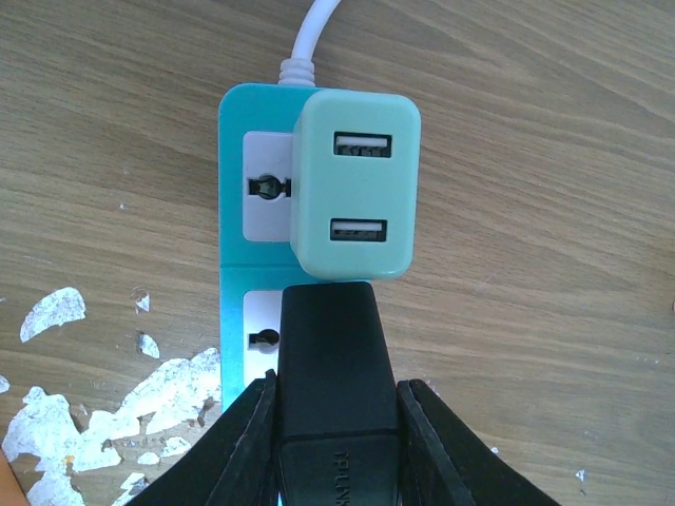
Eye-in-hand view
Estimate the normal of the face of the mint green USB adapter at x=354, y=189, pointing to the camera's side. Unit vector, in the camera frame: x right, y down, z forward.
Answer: [0.11, 0.13, -0.98]
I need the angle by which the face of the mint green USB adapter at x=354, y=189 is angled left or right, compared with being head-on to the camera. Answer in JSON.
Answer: {"direction": "right", "degrees": 9}
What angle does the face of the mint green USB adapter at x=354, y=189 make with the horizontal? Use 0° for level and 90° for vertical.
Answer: 2 deg
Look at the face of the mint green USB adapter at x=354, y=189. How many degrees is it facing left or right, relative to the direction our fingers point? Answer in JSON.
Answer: {"direction": "right", "degrees": 7}
